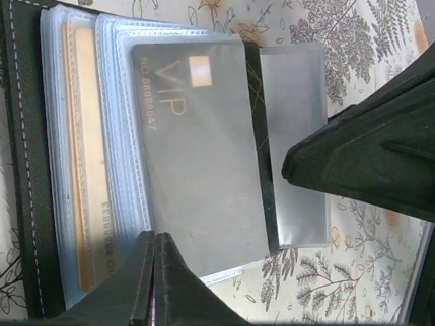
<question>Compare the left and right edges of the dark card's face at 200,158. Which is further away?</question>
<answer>right</answer>
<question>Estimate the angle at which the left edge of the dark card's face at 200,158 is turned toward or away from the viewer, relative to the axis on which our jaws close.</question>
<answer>30° toward</answer>
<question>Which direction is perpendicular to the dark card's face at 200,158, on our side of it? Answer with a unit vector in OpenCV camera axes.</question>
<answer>x=0.60, y=-0.02, z=-0.80</answer>
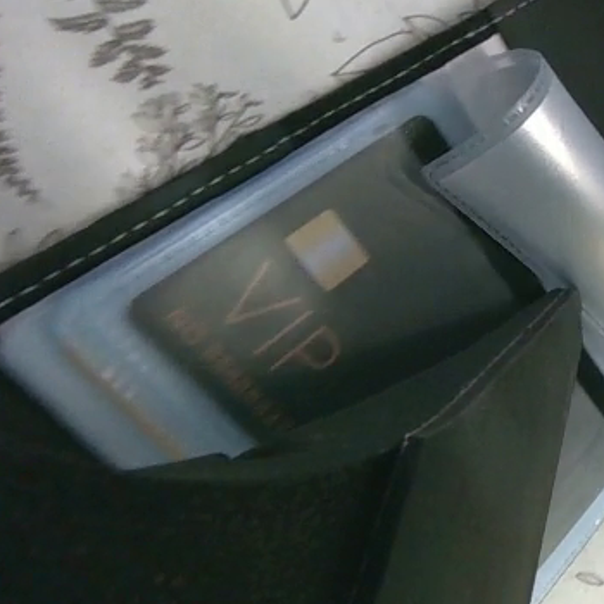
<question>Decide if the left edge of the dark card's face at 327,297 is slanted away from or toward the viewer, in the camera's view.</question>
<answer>toward</answer>
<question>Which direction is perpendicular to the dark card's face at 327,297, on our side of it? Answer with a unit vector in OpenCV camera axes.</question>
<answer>x=0.25, y=0.11, z=-0.96</answer>
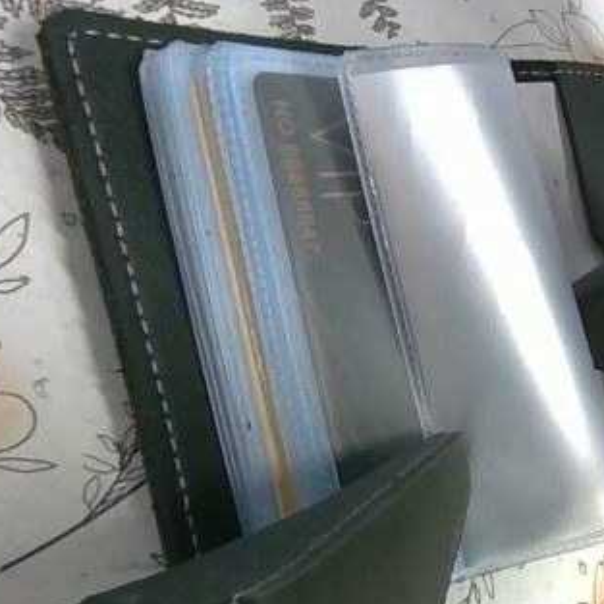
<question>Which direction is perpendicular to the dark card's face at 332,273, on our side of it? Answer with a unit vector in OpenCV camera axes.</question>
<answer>x=0.28, y=-0.10, z=-0.95</answer>
